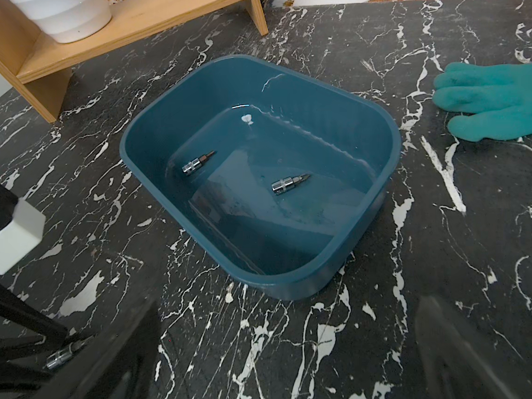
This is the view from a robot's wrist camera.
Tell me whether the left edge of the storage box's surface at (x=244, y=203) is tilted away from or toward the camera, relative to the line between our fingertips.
away

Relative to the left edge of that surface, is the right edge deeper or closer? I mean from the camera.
closer

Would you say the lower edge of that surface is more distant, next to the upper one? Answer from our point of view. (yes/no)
no

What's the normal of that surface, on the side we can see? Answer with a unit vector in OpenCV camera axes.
[-0.27, -0.53, -0.81]

